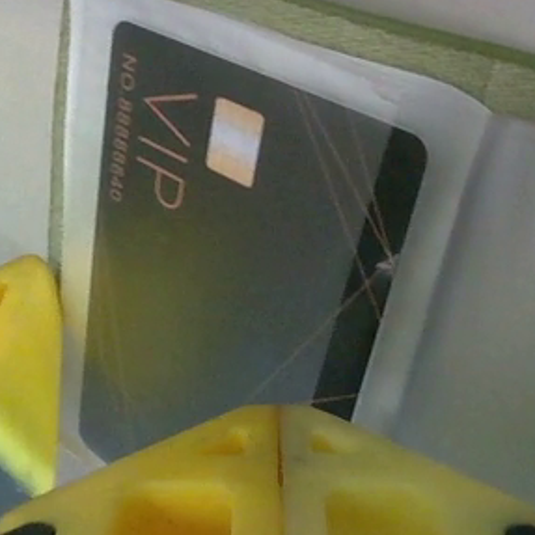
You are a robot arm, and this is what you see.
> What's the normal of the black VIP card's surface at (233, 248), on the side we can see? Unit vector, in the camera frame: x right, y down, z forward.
(-0.57, 0.31, -0.76)
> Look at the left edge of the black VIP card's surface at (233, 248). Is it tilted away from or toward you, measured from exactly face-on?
Away from me.
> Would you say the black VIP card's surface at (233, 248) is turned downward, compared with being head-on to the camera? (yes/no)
Yes.
